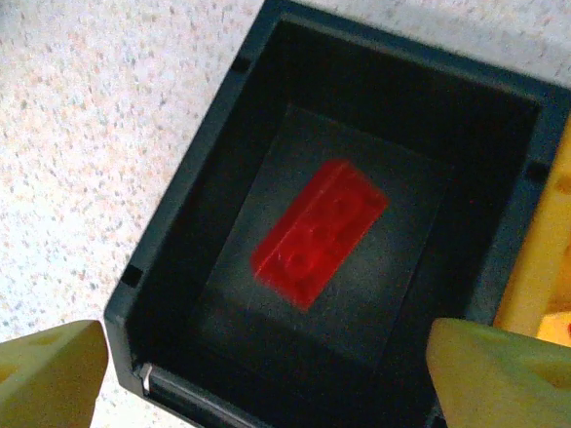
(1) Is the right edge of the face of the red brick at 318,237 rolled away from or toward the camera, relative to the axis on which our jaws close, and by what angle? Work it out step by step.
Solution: Normal (right, down, forward): x=0.00, y=-0.12, z=-0.99
Line between the fingertips: x=1.00, y=-0.01, z=0.05
Result: 3° toward.
